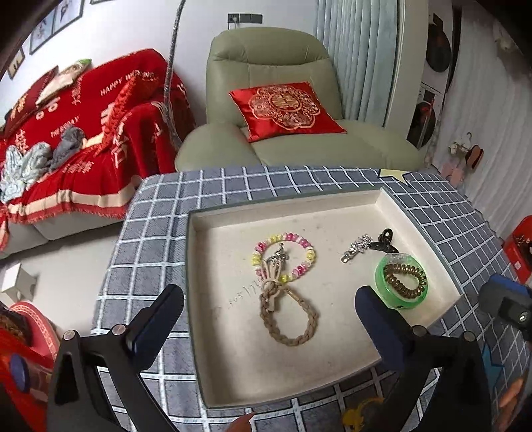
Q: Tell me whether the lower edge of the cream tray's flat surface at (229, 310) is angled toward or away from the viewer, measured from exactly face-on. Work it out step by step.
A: Normal (right, down, forward): x=0.03, y=-0.73, z=-0.68
Result: toward the viewer
